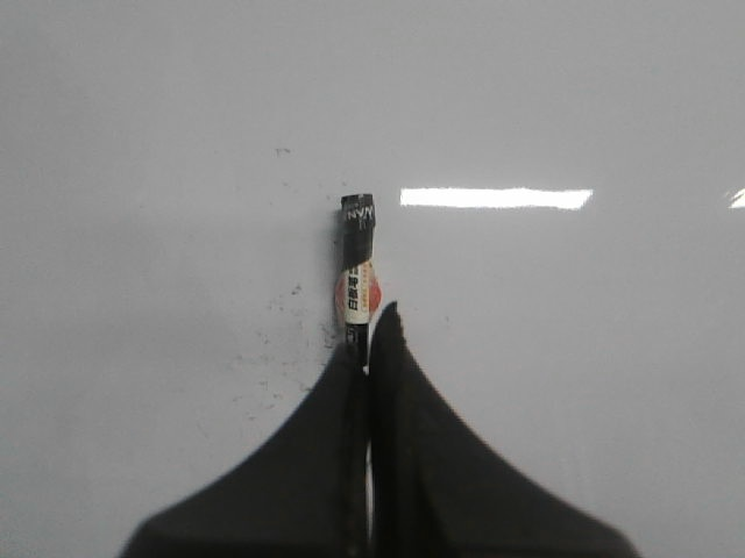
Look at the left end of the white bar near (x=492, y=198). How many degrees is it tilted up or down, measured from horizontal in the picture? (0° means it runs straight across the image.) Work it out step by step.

Ends: left (x=400, y=197); right (x=591, y=199)
Result: up by 1 deg

